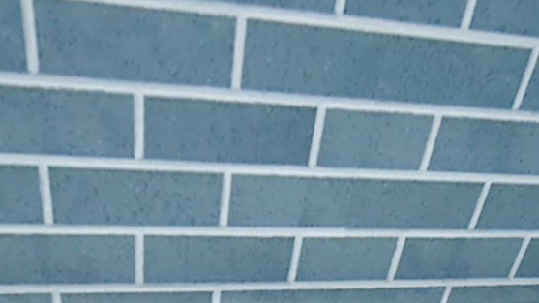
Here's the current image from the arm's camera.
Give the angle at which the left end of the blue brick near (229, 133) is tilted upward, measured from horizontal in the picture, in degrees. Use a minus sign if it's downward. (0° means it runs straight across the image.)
5
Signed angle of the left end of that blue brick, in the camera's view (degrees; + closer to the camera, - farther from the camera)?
15
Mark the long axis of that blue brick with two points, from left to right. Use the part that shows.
(143, 126) and (313, 139)
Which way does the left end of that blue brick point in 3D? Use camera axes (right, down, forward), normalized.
(-0.95, -0.05, -0.31)
